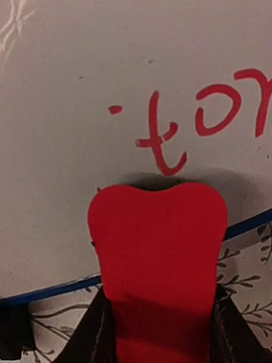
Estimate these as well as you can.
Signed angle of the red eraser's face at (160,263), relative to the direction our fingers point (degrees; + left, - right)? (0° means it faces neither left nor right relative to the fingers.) 5
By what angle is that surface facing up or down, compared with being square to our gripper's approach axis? 37 degrees up
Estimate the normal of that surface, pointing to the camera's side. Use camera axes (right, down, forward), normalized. [-0.15, -0.05, -0.99]
